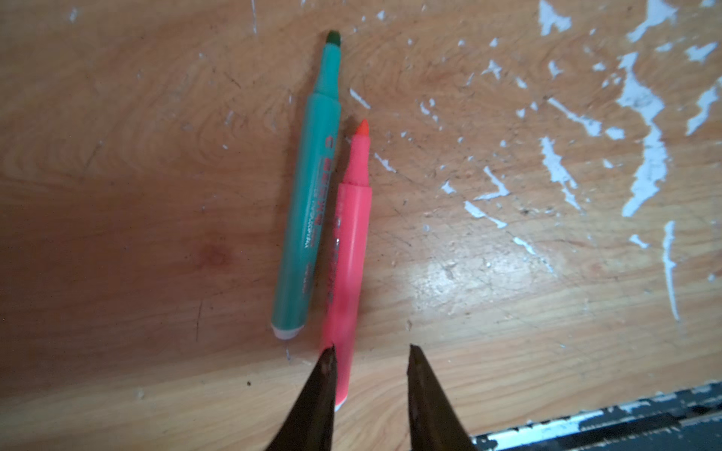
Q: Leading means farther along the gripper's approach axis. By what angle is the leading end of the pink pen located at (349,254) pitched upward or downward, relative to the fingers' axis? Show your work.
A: Ends: upper (361,119); lower (336,409)
Axis, lower to upper (right, down, forward): [0.09, -0.99, -0.08]
Fingers: [0.01, -0.48, 0.88]
Result: 66° up
